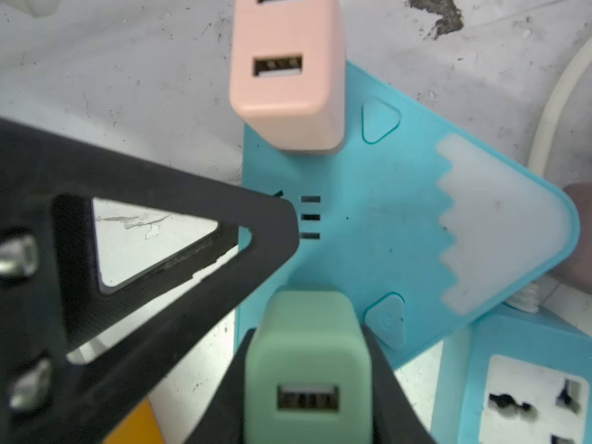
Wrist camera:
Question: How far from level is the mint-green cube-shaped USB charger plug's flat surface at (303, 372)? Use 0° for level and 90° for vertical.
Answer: 9 degrees.

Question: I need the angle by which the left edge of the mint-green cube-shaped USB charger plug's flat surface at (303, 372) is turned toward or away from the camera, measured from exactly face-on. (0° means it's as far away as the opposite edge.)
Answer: Away by 4 degrees.

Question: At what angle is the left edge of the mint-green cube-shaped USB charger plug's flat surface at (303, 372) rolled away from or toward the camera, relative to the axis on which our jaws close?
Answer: Away by 4 degrees.

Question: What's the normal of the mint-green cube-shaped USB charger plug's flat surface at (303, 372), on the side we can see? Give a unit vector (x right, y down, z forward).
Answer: x=-0.10, y=-0.02, z=-0.99

